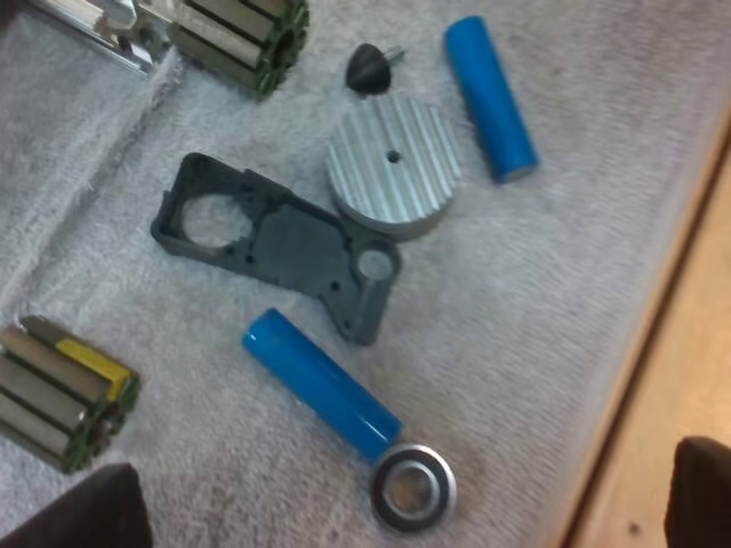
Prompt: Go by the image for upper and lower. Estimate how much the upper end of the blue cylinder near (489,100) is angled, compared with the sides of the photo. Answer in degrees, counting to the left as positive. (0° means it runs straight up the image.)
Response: 23

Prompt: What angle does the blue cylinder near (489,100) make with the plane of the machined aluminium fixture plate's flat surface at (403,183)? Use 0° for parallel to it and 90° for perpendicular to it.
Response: 1°.

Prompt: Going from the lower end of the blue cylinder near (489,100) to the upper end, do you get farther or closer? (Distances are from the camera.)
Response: Farther.

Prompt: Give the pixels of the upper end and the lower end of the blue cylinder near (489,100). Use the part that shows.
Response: (456,22) and (521,175)

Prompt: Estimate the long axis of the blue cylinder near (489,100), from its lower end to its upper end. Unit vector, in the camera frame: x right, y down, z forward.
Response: (-0.34, -0.92, 0.20)

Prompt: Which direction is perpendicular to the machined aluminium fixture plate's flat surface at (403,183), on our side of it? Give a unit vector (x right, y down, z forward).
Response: (-0.07, -0.22, -0.97)

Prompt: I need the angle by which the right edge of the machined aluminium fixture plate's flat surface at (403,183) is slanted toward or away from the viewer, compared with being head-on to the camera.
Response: Toward by 1°.

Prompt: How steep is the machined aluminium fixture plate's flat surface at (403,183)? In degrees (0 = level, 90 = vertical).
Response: 4°.

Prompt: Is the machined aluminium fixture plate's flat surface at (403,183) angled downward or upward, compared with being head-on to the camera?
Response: Up.

